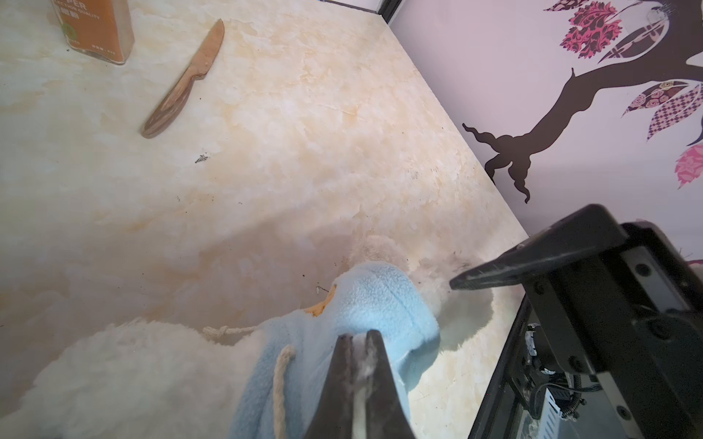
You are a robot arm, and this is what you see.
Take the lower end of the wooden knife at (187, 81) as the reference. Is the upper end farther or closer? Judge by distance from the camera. farther
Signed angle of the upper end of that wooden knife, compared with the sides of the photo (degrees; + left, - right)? -34
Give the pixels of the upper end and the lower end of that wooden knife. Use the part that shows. (226, 24) and (148, 139)
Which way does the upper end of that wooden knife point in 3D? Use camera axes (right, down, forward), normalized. [0.08, -0.87, 0.49]
